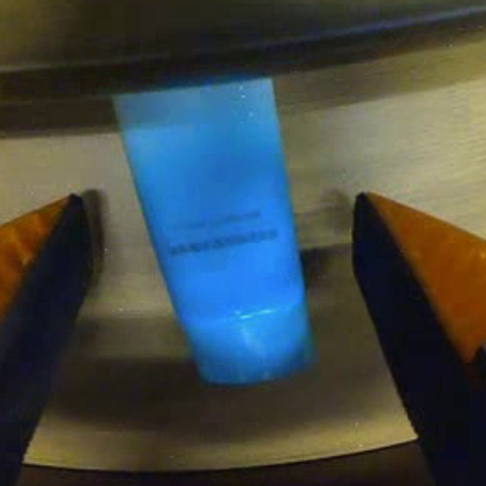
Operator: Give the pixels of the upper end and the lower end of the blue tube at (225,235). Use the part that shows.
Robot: (191,85) and (262,381)
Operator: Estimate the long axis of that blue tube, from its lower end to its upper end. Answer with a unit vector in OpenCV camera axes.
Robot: x=-0.17, y=-0.90, z=-0.40
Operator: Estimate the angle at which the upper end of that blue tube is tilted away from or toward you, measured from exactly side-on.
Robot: Toward by 25°.
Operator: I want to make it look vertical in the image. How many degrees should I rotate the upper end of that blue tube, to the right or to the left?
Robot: Turn it right by 13°.
